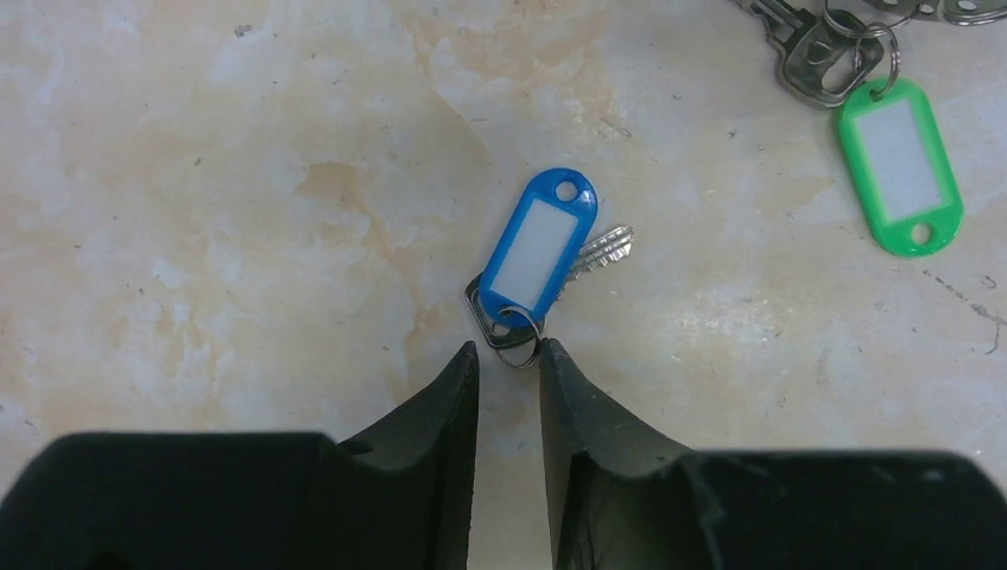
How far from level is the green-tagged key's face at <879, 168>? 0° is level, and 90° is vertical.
3°.
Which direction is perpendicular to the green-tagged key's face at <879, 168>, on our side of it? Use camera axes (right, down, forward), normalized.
x=-0.14, y=0.09, z=-0.99
